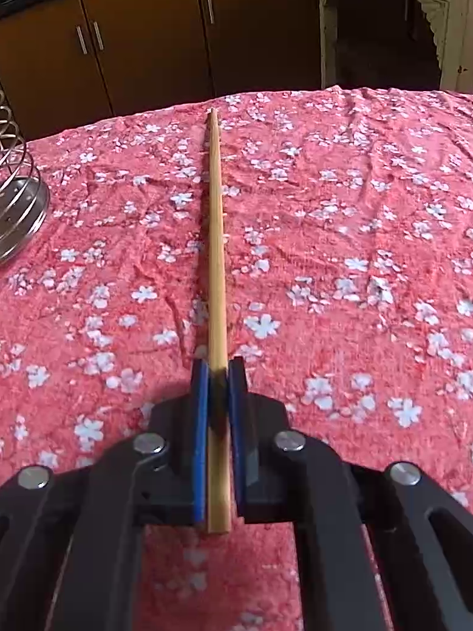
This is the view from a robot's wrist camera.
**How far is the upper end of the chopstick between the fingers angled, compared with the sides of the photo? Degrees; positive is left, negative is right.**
1

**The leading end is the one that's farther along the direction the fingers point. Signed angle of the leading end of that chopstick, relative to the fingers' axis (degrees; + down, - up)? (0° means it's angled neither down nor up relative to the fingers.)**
-35

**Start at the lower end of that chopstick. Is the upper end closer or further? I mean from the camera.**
further

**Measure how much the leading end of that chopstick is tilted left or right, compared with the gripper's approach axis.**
1° left

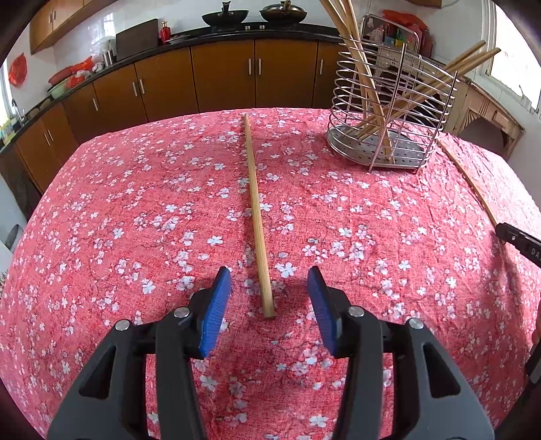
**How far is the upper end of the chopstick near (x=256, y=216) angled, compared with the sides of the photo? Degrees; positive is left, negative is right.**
6

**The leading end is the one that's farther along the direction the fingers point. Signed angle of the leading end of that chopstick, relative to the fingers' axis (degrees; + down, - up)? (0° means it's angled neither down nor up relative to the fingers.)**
-36

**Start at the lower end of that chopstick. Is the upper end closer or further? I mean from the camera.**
further

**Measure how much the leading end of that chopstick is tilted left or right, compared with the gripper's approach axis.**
9° left

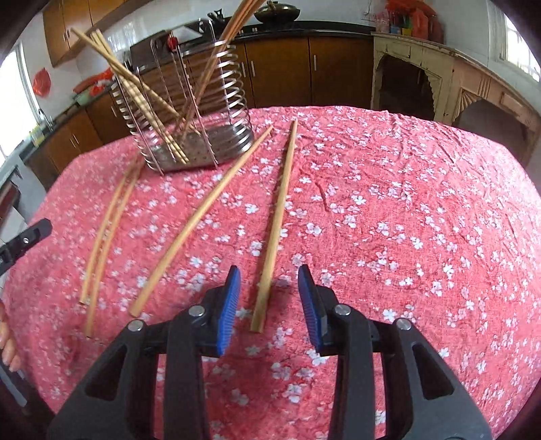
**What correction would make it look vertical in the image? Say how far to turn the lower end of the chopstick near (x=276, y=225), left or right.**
turn it 11° right

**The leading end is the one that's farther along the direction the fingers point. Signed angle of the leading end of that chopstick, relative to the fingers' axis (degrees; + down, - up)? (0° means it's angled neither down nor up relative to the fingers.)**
-39

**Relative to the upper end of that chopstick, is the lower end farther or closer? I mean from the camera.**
closer

